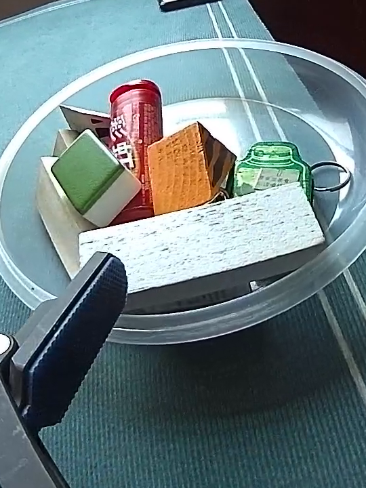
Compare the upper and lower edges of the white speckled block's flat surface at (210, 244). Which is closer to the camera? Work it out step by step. Normal (right, down, forward): (-0.21, -0.49, -0.85)
Result: Lower
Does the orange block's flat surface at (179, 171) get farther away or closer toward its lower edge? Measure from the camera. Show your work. Normal (right, down, forward): (-0.57, -0.28, -0.77)
Result: Closer
